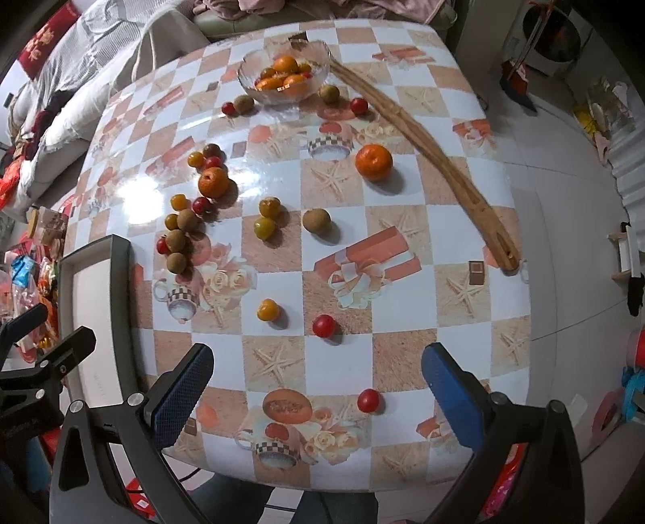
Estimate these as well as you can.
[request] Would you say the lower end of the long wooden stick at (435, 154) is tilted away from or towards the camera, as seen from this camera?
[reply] Towards
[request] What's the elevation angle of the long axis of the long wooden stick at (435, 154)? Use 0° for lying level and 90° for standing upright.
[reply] 0 degrees
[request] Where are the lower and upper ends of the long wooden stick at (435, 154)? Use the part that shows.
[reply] (516, 271) and (327, 61)
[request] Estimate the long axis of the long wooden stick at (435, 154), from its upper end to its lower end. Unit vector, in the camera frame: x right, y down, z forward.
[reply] x=0.54, y=0.82, z=-0.20
